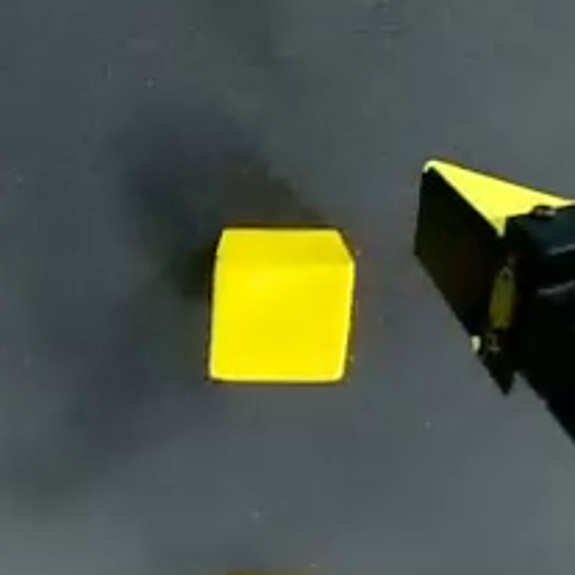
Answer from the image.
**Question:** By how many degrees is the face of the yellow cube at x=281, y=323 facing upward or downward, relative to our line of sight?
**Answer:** Downward by 24 degrees

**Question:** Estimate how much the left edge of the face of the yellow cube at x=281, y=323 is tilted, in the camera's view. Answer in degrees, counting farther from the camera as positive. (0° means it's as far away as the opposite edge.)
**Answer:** -5

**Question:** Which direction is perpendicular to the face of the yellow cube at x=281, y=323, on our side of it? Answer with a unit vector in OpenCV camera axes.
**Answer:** [0.09, 0.34, -0.93]

